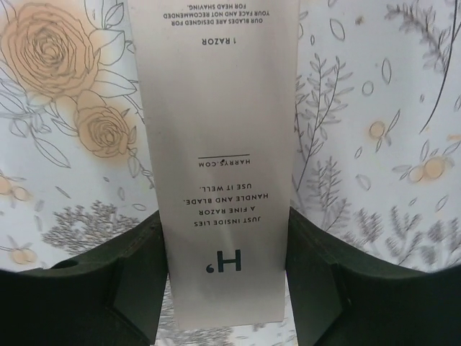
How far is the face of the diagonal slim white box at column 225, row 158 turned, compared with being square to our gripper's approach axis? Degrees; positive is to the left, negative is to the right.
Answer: -5
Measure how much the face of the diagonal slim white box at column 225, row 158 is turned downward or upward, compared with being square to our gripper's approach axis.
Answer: Up by 29 deg
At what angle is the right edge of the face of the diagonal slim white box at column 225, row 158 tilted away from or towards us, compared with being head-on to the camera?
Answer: Away by 3 deg
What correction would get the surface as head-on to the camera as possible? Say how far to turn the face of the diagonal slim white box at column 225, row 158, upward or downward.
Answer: Turn it up by 17 deg
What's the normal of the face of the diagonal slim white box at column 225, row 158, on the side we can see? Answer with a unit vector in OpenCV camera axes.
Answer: x=0.07, y=0.34, z=-0.94
